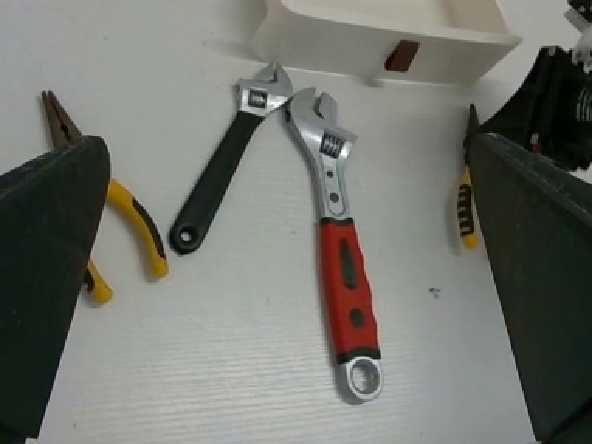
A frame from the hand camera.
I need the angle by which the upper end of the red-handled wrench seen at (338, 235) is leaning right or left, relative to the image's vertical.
Left by 9°.
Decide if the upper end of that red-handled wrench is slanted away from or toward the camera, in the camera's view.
Away from the camera.
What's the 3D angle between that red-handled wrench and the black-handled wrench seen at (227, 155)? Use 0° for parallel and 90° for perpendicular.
28°.
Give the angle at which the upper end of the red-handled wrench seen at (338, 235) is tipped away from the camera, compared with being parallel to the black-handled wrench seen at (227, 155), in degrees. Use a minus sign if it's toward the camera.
-10
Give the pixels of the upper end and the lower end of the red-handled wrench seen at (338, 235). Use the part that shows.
(314, 87) and (365, 401)
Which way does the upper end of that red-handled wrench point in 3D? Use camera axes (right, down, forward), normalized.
(-0.12, -0.94, 0.33)
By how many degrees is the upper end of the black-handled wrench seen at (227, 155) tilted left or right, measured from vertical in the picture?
Right by 27°.
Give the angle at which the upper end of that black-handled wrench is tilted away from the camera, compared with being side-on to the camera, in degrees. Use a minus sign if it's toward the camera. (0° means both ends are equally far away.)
31
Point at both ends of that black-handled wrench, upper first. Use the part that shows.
(275, 63) and (177, 252)
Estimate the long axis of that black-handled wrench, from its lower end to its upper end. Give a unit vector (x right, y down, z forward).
(0.33, -0.82, 0.46)
